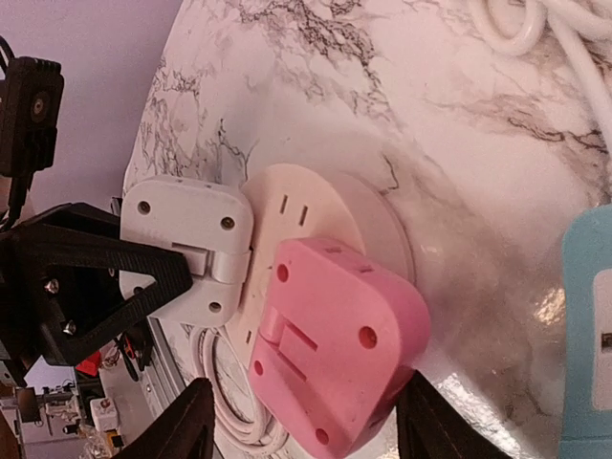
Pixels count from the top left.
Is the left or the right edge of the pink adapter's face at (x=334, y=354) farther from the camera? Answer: left
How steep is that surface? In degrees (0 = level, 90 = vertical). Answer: 3 degrees
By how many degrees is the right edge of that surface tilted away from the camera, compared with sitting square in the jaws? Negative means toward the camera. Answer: -49
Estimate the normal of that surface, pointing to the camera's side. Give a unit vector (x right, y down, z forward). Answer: [-0.74, 0.00, -0.67]
